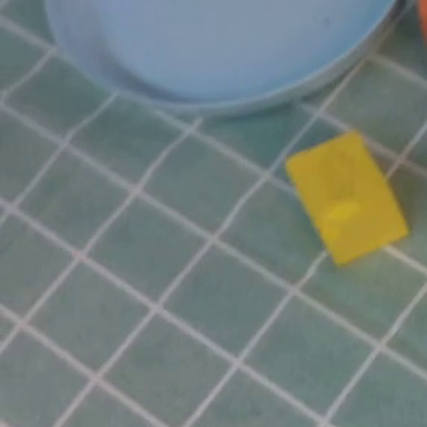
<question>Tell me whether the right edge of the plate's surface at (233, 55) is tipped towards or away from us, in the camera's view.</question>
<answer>towards</answer>
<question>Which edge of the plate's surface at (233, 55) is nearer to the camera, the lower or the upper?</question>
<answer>lower</answer>
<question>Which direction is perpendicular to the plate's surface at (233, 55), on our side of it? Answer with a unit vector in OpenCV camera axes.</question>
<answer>(-0.38, -0.47, -0.80)</answer>
